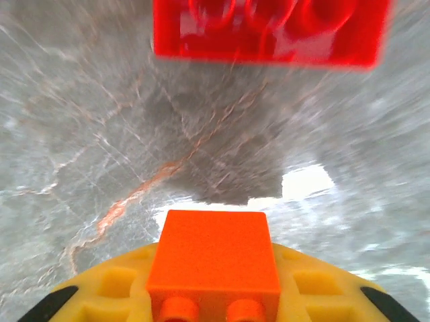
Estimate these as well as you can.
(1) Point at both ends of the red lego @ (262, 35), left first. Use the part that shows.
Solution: (153, 31) and (383, 39)
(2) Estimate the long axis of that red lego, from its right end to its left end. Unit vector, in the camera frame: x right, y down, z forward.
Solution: x=-1.00, y=-0.04, z=0.03
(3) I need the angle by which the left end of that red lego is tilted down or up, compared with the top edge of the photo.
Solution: 2° up
